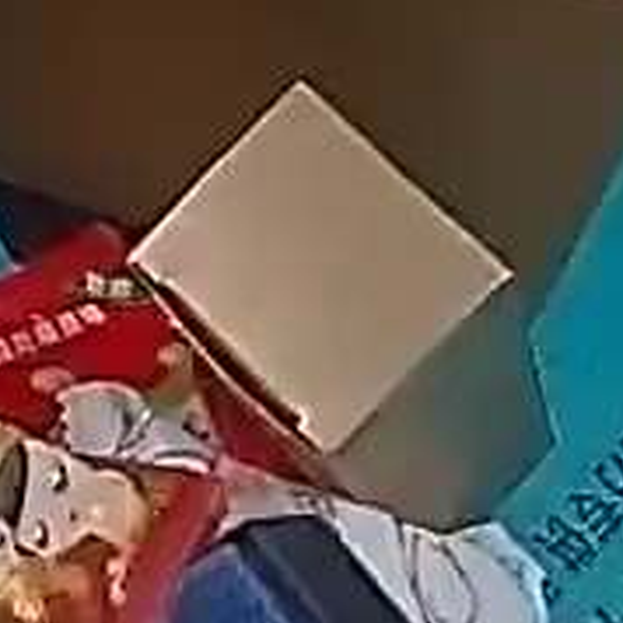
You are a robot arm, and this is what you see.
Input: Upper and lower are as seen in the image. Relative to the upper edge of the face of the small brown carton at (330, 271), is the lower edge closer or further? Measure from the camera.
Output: Closer.
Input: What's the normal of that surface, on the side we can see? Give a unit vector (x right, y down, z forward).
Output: (-0.22, -0.26, -0.94)
